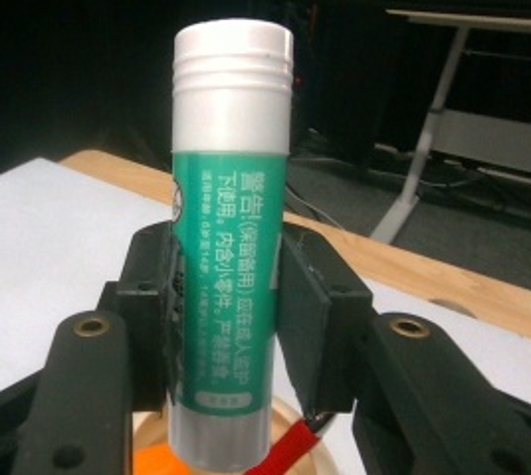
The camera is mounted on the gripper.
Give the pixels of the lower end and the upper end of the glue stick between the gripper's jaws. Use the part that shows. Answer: (225,472) and (235,20)
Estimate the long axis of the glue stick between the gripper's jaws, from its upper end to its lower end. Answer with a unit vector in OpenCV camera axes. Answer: (-0.03, 0.99, 0.12)
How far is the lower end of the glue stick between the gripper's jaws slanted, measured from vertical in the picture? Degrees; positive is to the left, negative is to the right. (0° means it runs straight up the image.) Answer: 1
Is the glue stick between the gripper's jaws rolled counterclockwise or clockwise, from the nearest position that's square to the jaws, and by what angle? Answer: 0 deg
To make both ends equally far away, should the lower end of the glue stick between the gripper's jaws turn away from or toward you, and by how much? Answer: Turn it toward me by 11 deg
